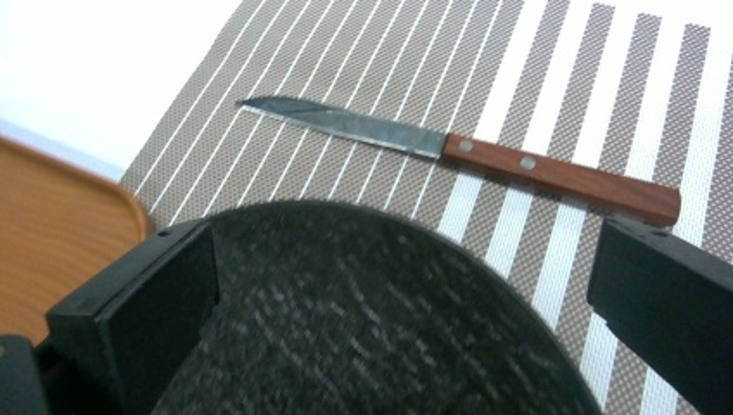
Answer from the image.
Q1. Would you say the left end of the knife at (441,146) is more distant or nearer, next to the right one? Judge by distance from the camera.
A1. more distant

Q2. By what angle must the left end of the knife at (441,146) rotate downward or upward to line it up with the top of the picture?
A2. turn it down by 14°

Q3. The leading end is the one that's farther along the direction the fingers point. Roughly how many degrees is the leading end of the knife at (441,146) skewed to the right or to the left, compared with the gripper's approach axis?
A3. left by 70°

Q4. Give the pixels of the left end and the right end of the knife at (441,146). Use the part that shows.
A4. (238,96) and (682,206)

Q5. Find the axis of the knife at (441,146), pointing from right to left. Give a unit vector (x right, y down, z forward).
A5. [-0.92, -0.29, 0.26]

